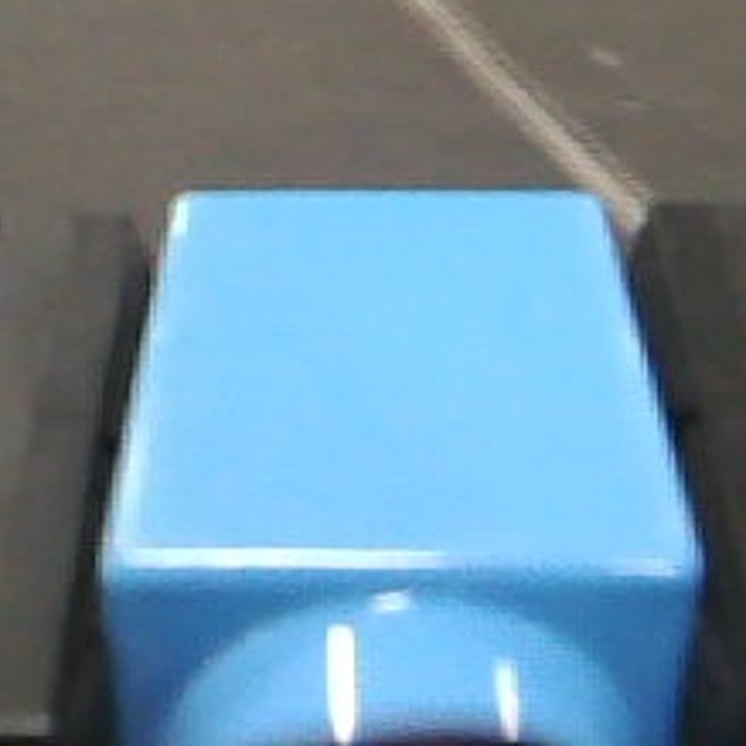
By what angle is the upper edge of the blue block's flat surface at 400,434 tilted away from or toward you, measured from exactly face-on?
Away by 51°
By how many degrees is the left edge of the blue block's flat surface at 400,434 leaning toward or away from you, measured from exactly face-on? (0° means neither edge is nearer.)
Toward by 4°
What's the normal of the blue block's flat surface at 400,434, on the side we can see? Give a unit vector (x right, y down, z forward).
[0.03, -0.79, -0.61]
